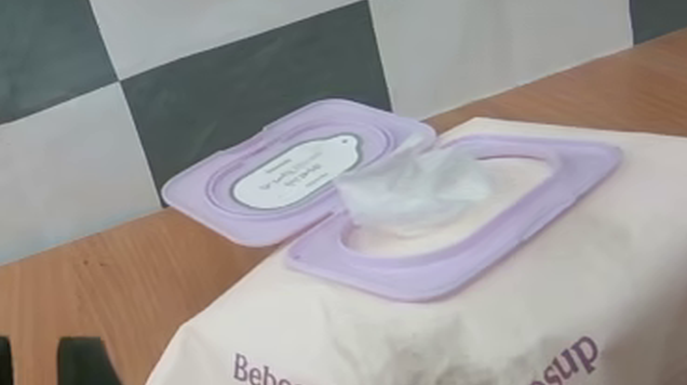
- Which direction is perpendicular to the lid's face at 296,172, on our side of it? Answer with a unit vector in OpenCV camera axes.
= x=-0.16, y=-0.82, z=-0.55
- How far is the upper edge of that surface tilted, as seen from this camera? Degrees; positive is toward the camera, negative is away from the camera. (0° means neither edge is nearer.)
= -58
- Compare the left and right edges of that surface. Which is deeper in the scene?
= left
